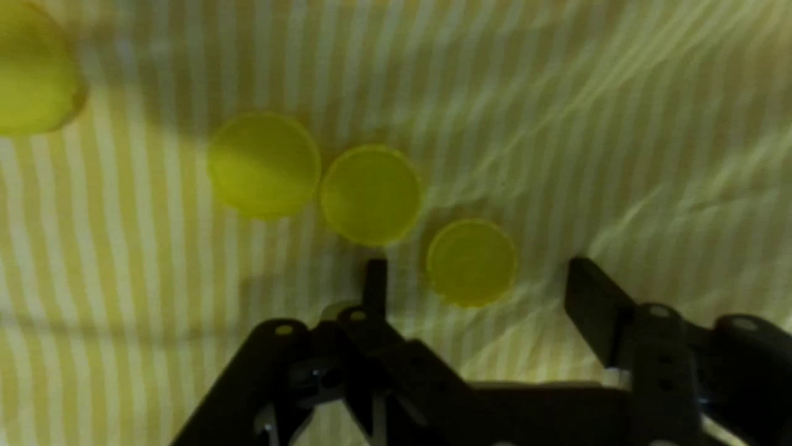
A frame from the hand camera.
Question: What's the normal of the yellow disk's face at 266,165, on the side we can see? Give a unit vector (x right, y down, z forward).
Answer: x=0.19, y=0.34, z=-0.92

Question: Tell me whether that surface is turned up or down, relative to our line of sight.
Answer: down

